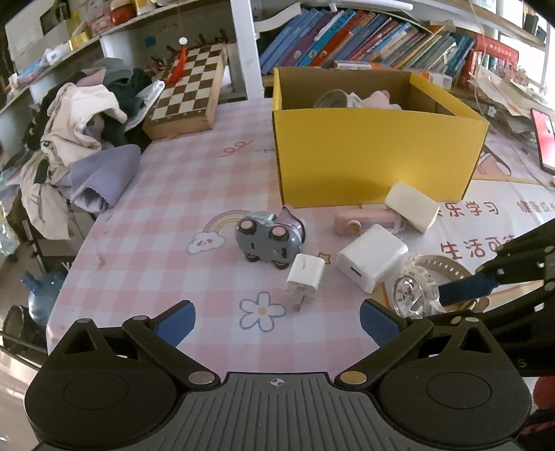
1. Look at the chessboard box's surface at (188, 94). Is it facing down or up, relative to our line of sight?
Up
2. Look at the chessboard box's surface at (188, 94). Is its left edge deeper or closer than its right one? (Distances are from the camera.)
Deeper
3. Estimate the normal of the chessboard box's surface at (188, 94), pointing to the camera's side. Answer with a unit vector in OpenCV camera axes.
(-0.10, -0.32, -0.94)
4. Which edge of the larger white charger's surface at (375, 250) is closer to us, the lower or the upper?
The lower edge
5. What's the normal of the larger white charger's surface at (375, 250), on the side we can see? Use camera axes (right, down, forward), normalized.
(-0.10, -0.67, -0.74)
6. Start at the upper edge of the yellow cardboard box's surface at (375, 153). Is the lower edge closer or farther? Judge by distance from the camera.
Farther
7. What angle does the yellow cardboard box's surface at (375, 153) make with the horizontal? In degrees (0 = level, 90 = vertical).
90 degrees
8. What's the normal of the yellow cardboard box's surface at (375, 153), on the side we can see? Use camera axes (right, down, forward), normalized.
(0.01, 0.73, -0.69)
